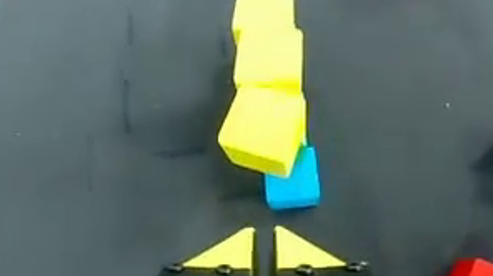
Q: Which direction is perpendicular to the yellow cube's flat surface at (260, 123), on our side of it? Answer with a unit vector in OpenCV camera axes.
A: x=-0.10, y=-0.29, z=-0.95
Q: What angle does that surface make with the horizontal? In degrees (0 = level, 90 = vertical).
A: 3°.
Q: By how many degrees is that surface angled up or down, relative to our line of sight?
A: 19° up.
